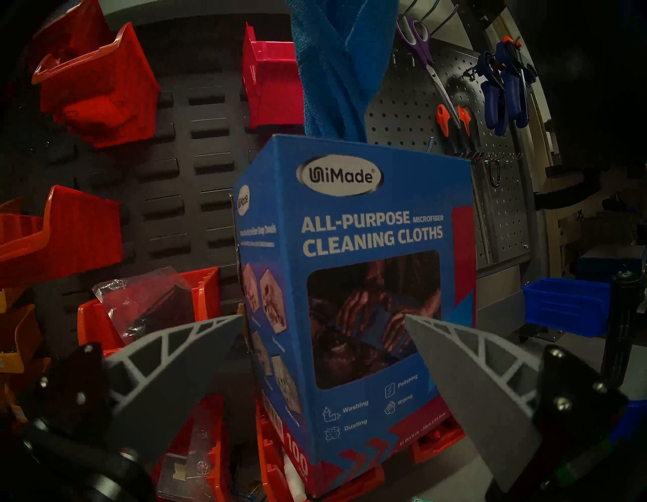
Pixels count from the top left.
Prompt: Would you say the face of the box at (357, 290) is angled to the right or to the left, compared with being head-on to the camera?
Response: Right

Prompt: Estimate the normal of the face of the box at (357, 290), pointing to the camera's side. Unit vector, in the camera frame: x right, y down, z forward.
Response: x=0.40, y=0.05, z=-0.92

